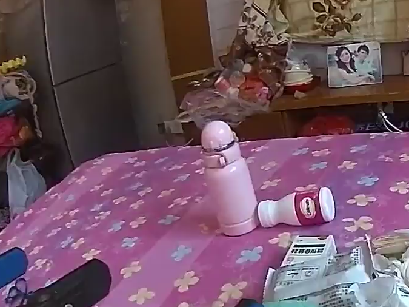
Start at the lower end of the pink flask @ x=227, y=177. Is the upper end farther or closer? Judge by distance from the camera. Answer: Closer
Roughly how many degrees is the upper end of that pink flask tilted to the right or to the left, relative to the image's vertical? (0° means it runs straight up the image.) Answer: To the left by 13 degrees
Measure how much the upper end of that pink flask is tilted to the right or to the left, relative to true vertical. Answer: To the right by 3 degrees
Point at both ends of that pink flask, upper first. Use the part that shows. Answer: x=216, y=120 and x=242, y=234
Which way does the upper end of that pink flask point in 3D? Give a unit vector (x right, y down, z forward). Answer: [-0.23, -0.96, -0.17]
